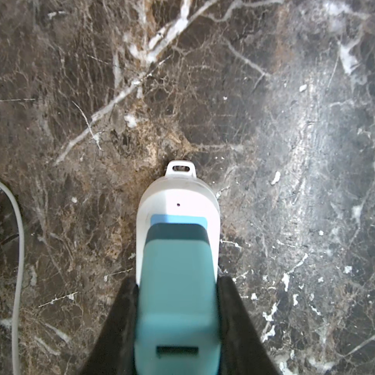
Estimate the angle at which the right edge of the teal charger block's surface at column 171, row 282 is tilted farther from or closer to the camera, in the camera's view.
2 deg farther
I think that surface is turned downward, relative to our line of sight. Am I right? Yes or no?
no
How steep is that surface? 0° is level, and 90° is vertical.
73 deg
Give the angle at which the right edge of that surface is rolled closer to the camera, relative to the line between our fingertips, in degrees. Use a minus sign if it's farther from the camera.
-2
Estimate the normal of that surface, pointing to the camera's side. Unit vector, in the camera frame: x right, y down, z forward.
x=0.06, y=-0.80, z=-0.59
